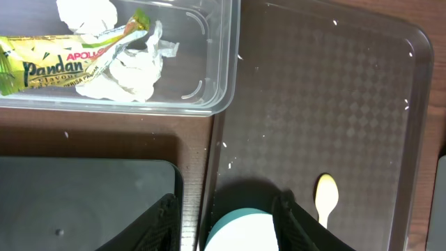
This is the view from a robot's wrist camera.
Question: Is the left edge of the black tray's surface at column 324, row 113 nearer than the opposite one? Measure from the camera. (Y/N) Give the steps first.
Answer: Normal (right, down, forward): x=0.18, y=0.03, z=-0.98
Result: Y

